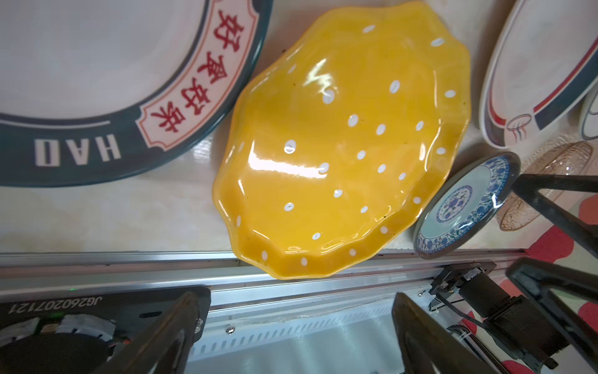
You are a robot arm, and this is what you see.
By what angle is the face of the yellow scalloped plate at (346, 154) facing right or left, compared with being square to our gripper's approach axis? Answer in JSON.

{"direction": "right", "degrees": 19}

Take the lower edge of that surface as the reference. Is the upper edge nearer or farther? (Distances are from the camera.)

Nearer.

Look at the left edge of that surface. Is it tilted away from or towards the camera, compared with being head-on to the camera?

Towards.

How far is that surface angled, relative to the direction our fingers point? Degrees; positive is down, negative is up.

7

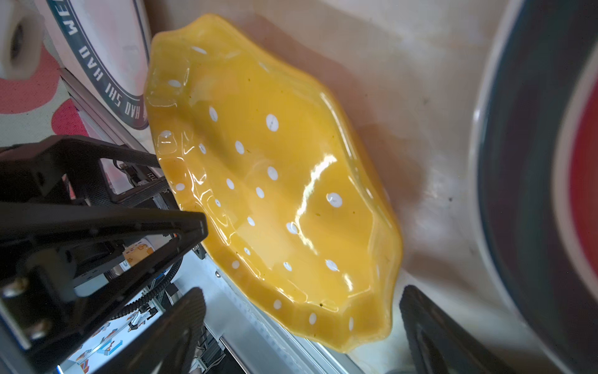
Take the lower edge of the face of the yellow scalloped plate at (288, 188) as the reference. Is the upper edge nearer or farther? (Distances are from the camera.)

Nearer.

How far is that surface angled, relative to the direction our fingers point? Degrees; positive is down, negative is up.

6

